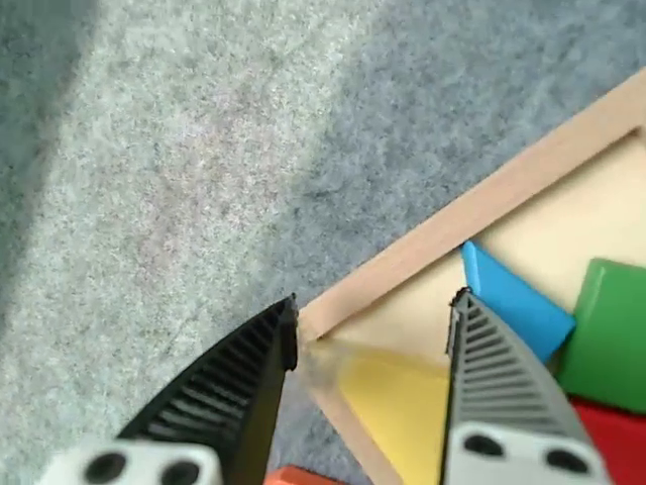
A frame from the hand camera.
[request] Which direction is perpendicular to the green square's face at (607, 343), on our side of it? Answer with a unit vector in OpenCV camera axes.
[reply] x=-0.29, y=0.16, z=-0.95
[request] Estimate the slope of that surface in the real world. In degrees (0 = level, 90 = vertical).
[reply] 1 degree
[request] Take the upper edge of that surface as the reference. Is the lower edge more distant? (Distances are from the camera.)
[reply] yes
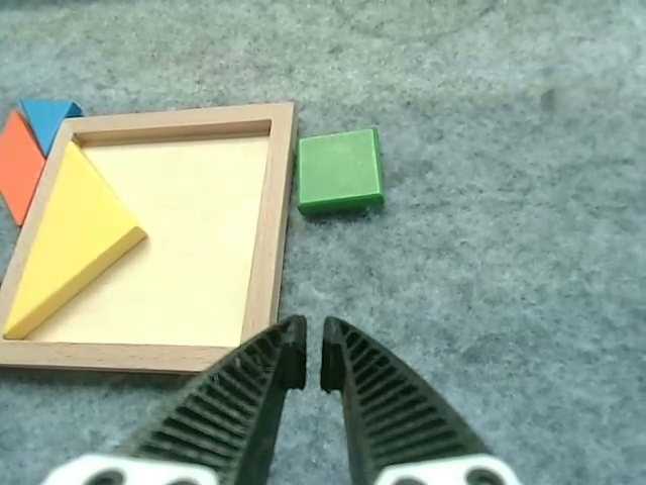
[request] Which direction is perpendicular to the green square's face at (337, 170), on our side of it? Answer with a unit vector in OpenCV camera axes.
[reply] x=-0.21, y=-0.41, z=-0.89
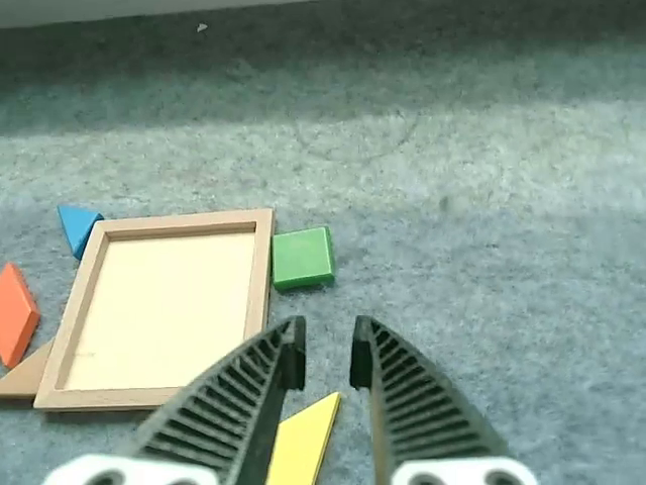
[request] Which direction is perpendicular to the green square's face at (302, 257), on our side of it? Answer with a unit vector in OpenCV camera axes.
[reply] x=-0.16, y=-0.53, z=-0.84
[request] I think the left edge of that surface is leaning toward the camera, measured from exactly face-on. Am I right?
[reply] no
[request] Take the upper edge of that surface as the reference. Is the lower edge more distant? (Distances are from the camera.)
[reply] no
